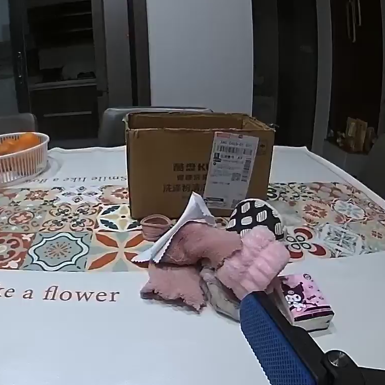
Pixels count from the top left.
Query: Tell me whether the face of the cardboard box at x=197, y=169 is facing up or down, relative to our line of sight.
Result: Down.
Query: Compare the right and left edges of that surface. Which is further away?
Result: The right edge.
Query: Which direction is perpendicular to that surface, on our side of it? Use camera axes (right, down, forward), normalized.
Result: [0.18, 0.42, -0.89]
